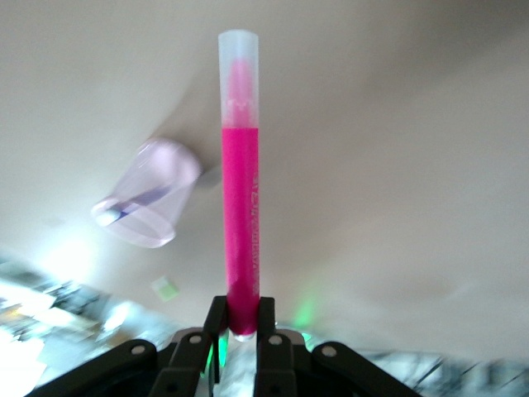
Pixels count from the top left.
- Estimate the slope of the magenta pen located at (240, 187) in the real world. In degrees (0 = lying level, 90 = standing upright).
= 40°
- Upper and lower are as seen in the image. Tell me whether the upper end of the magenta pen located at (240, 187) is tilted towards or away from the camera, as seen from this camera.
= Towards the camera
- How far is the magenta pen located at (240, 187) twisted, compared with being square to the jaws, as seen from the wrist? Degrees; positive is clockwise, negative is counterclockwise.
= 0
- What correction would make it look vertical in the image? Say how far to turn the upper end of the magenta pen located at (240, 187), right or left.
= Turn it right by 2°
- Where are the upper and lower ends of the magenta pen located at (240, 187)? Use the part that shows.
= (236, 30) and (245, 339)
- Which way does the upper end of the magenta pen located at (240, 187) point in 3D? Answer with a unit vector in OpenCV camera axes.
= x=-0.01, y=-0.97, z=-0.23
